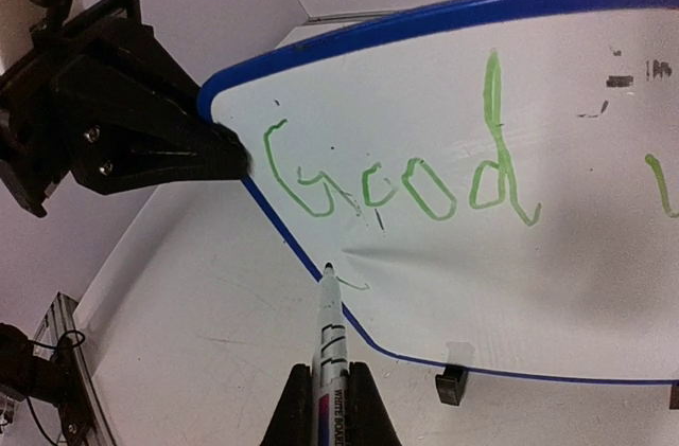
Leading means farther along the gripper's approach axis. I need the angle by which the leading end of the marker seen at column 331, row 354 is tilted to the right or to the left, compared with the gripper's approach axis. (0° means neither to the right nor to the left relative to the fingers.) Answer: 0 deg.
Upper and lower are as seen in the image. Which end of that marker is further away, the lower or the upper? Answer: Upper.
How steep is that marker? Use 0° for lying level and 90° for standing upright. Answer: 30 deg.
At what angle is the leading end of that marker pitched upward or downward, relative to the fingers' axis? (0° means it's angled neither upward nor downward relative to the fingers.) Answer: Down by 8 deg.
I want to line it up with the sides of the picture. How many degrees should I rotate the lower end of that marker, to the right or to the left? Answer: Turn it right by 1 deg.
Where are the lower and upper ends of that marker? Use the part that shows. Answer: column 330, row 445 and column 332, row 263
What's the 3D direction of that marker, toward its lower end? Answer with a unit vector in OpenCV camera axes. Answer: [0.01, 0.39, -0.92]
